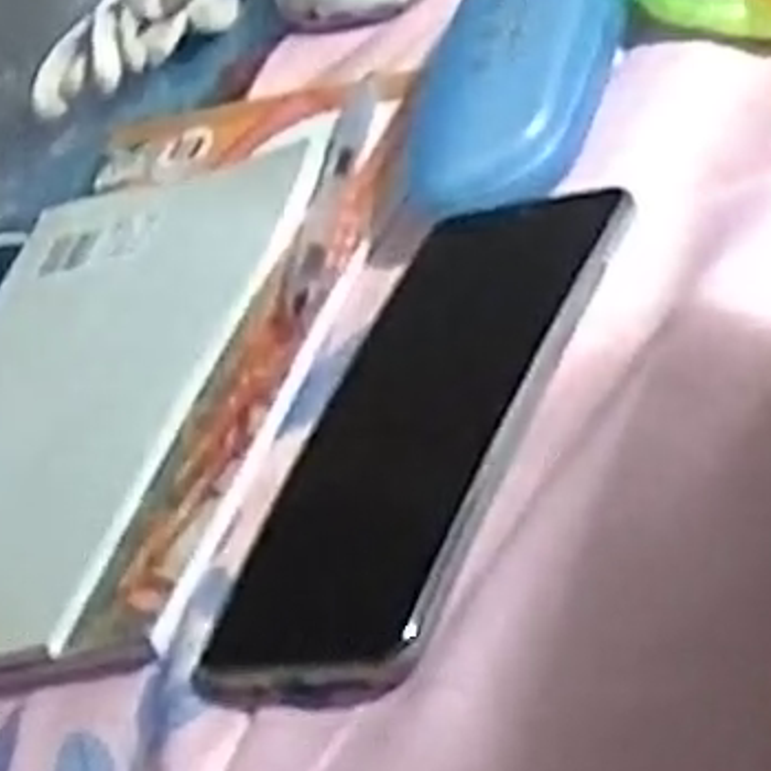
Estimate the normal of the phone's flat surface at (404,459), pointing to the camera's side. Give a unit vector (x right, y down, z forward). x=-0.52, y=-0.68, z=-0.52
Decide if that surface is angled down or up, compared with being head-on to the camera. up
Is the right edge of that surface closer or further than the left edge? closer
